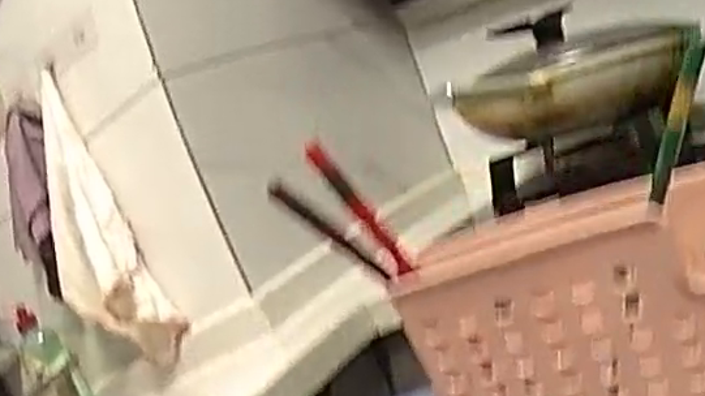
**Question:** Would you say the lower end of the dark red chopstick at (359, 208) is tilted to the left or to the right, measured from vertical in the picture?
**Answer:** to the right

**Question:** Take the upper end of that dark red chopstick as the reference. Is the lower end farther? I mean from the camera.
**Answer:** no

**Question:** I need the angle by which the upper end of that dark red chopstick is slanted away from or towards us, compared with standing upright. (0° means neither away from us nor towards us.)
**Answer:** away from us by 14°

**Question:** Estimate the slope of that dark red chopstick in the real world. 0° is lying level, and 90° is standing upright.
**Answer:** 71°

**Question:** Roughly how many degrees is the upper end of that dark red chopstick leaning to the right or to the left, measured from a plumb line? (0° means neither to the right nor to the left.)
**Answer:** to the left by 14°

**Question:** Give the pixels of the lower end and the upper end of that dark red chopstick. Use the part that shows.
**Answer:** (412, 273) and (307, 143)

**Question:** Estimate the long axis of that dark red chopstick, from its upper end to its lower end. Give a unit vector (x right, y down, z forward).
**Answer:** (0.62, 0.77, -0.17)

